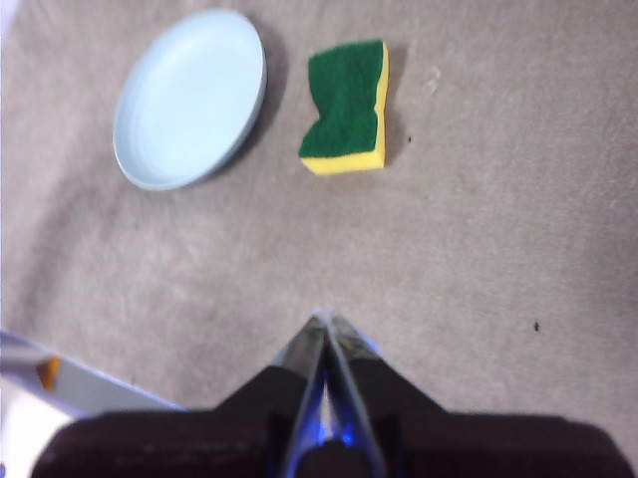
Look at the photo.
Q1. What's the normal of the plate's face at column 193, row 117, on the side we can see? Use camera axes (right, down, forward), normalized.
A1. (-0.47, -0.23, -0.85)

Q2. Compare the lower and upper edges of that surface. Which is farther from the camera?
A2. Upper

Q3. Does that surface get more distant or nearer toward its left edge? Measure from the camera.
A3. More distant

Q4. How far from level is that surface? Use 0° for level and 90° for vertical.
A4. 1 deg

